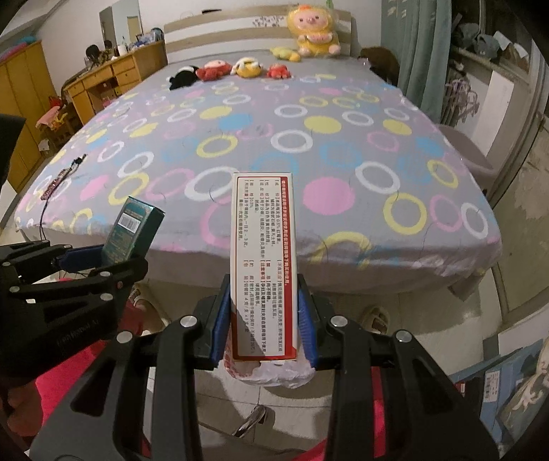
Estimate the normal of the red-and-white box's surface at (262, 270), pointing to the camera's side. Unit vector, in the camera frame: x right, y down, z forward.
[0.07, -0.21, -0.97]

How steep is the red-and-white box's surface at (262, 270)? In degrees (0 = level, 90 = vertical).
24 degrees.

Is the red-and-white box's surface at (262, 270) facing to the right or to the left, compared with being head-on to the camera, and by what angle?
To the right by 1 degree.

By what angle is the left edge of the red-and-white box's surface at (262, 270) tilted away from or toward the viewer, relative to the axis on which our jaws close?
Toward the viewer by 1 degree.

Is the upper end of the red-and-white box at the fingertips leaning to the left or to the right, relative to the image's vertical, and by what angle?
To the left by 1 degree.

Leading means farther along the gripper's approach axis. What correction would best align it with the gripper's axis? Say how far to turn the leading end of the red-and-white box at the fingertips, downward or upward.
Turn it downward by 62 degrees.

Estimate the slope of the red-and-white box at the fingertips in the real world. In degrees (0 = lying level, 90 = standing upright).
23 degrees.

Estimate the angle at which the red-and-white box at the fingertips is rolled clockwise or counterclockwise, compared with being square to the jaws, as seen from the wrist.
Counterclockwise by 1 degree.

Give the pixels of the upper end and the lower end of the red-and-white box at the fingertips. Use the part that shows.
(262, 172) and (264, 360)

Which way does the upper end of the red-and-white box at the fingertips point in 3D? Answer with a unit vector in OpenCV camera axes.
[-0.02, -0.98, 0.21]

